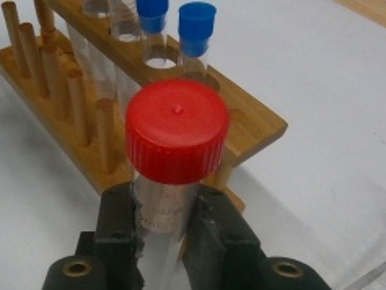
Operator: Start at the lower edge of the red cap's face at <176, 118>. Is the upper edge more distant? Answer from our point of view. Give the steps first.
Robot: Normal (right, down, forward): x=0.13, y=-0.58, z=-0.81
Result: Yes
